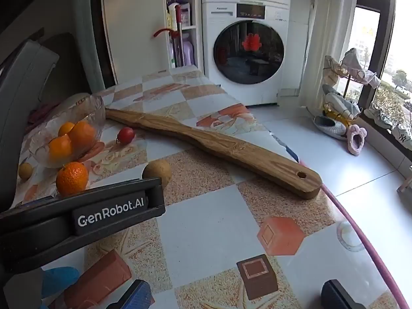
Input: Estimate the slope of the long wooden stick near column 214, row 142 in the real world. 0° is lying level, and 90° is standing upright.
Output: 0 degrees
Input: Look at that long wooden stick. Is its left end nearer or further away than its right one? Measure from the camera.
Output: further away
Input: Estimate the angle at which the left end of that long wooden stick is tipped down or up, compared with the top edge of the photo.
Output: 20 degrees up
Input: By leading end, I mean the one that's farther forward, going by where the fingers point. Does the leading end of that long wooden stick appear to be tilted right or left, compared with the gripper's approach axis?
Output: left
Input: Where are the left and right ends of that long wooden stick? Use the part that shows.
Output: column 104, row 111 and column 319, row 189
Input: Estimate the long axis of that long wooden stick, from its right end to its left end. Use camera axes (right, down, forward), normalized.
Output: [-0.76, -0.32, 0.56]
